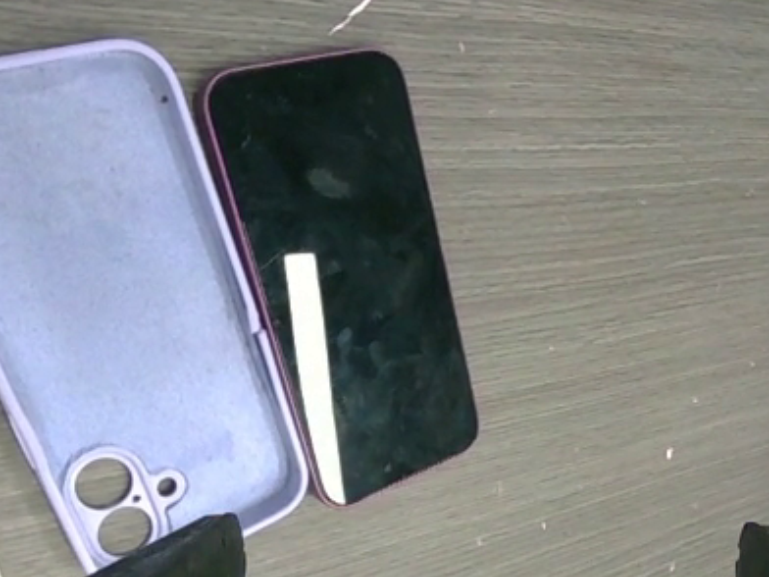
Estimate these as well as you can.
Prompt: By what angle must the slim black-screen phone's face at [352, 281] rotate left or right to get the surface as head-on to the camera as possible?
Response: turn it left by 27°

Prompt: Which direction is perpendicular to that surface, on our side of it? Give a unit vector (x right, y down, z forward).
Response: (0.49, 0.05, -0.87)

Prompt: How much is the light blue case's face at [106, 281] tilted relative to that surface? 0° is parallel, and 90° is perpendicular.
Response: 2°

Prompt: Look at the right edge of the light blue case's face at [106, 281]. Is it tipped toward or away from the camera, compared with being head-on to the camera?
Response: away from the camera

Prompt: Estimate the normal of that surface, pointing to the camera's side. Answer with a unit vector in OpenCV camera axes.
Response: (0.47, 0.07, -0.88)

